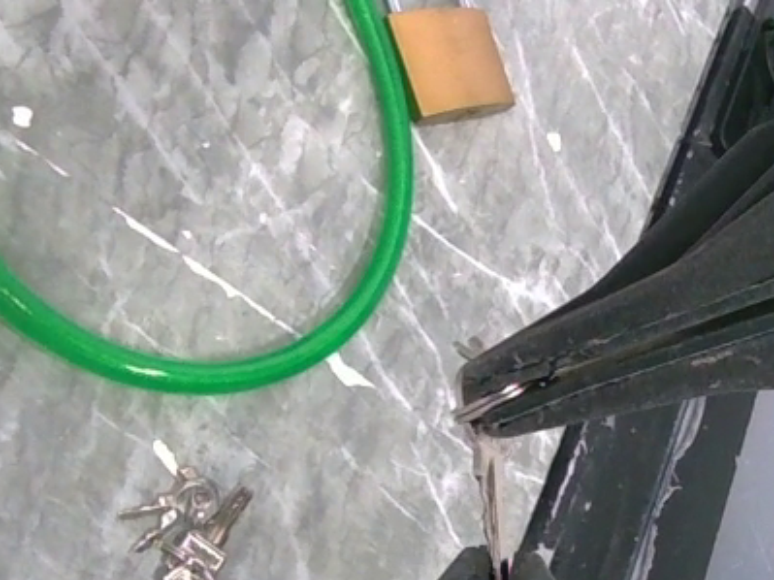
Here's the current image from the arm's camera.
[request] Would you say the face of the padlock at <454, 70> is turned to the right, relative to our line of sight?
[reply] yep
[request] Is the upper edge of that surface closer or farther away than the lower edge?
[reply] farther away
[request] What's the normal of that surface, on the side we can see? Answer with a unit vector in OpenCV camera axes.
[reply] x=0.51, y=-0.22, z=-0.83
